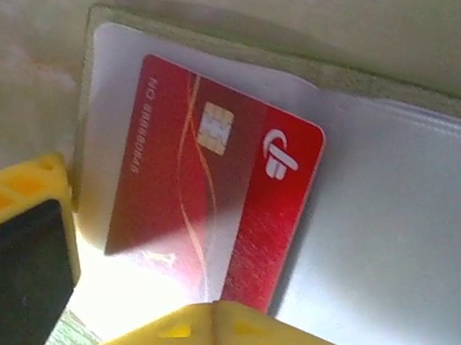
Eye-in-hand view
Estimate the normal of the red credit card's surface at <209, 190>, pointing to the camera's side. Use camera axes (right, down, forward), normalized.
[-0.51, 0.21, -0.84]
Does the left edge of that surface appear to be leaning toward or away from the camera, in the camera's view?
Away
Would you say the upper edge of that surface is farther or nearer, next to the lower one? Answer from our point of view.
Nearer
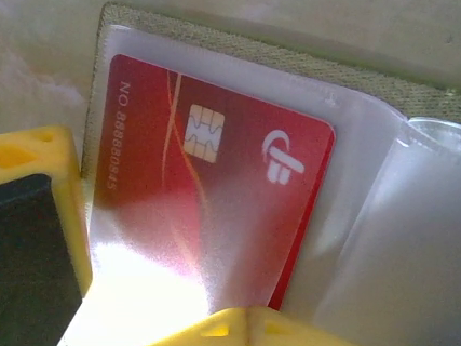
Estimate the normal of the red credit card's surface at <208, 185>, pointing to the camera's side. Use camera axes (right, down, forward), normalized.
[-0.46, 0.18, -0.87]
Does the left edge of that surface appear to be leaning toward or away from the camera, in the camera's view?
Away
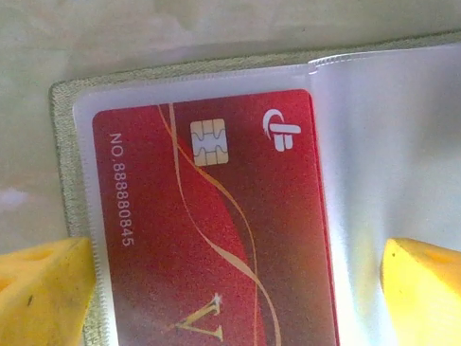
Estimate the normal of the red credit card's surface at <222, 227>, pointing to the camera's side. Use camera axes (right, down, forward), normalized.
[0.09, 0.12, -0.99]
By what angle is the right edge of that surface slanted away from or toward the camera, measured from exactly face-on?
Away by 4°
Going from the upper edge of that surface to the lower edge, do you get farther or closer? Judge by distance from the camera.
Farther
